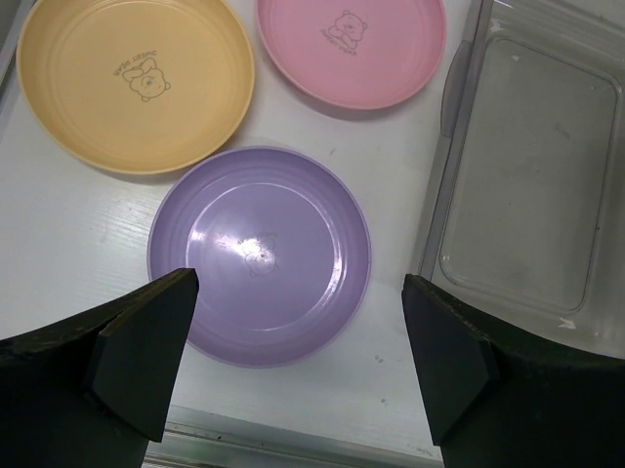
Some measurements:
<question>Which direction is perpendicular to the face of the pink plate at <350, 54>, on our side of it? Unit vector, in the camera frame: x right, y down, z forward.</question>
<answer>[0.18, -0.10, -0.98]</answer>
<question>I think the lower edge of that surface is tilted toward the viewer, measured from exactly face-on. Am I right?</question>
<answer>yep</answer>
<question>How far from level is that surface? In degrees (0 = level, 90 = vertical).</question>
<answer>0°</answer>
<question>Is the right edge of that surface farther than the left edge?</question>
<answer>yep</answer>
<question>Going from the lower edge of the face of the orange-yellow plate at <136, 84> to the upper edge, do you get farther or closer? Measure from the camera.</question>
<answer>farther</answer>
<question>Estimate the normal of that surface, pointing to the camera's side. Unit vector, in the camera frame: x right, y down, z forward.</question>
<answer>[0.18, -0.11, -0.98]</answer>
